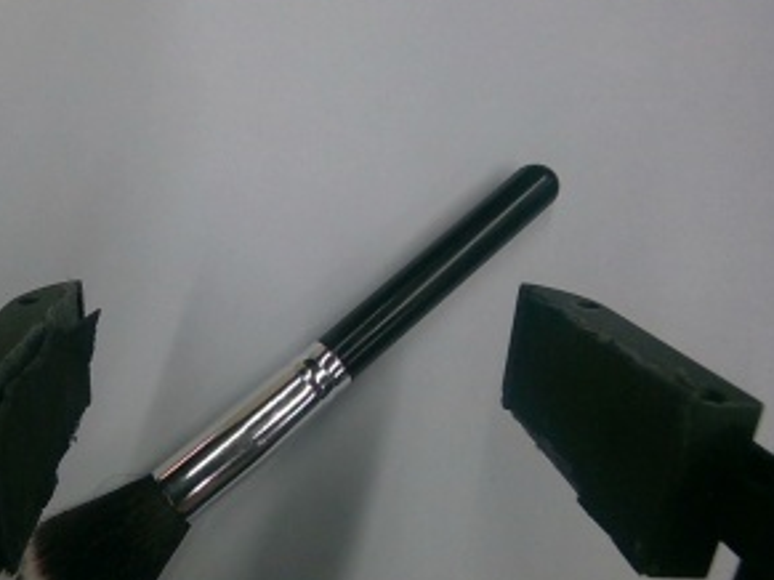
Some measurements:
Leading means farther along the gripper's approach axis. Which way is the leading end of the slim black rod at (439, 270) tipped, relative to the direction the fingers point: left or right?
Right
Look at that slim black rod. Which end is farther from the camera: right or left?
Right
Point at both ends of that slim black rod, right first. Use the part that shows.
(552, 172) and (336, 358)
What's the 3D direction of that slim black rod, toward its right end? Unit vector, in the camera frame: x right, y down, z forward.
[0.71, -0.61, 0.35]
